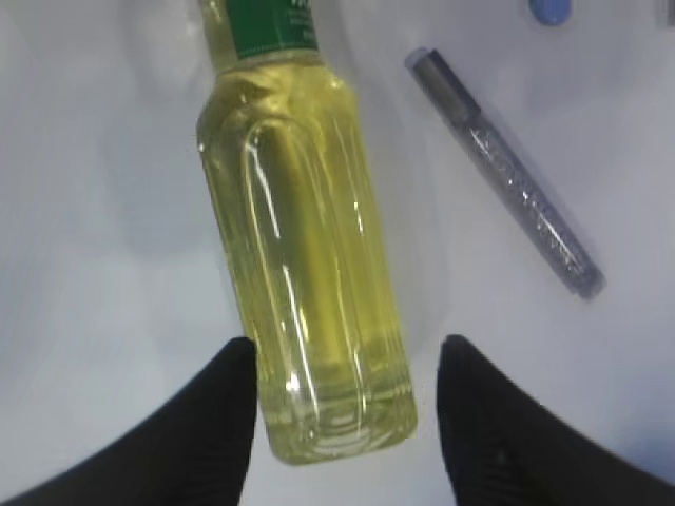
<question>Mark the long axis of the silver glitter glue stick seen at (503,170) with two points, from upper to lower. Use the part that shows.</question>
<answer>(417,49) and (596,295)</answer>
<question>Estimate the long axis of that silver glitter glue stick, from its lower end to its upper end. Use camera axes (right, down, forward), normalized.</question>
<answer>x=-0.61, y=-0.78, z=-0.14</answer>
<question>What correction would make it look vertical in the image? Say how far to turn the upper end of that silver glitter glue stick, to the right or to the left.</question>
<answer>Turn it right by 36 deg</answer>
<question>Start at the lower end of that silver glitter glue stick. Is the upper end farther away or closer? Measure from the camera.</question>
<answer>Closer</answer>
